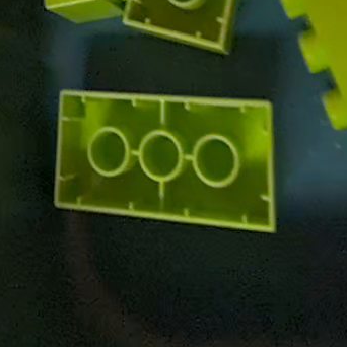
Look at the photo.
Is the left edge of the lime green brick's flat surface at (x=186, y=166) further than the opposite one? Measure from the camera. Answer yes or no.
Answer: Yes.
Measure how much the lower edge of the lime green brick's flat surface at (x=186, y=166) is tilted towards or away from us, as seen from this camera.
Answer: 2 degrees away from us.
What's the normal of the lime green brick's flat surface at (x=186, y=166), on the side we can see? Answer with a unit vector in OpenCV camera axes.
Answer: [-0.21, 0.05, -0.98]
